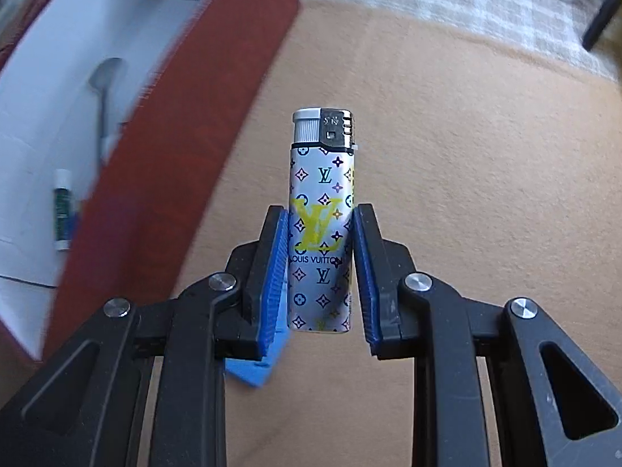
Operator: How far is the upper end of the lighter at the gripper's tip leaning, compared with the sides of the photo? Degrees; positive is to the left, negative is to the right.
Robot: -2
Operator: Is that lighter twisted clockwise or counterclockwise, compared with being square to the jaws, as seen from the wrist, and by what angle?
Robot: 2 degrees clockwise.
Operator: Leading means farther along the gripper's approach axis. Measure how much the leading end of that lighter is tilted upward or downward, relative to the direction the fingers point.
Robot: 59 degrees upward.
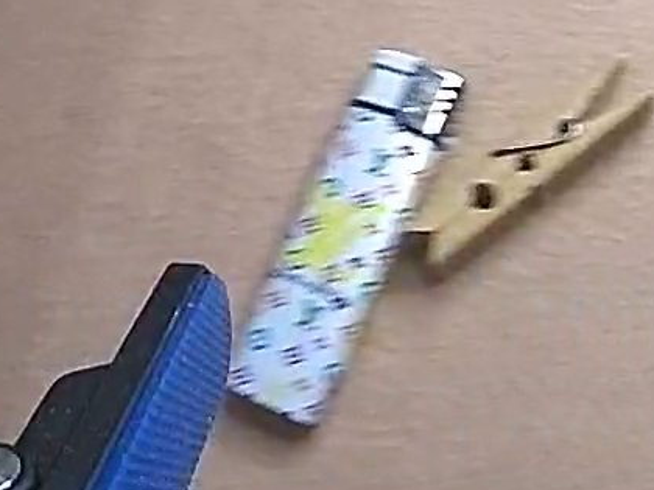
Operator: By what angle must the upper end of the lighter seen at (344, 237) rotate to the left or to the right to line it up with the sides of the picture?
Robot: Turn it 26 degrees to the left.
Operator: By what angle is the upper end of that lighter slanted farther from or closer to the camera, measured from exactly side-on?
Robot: 7 degrees farther from the camera.
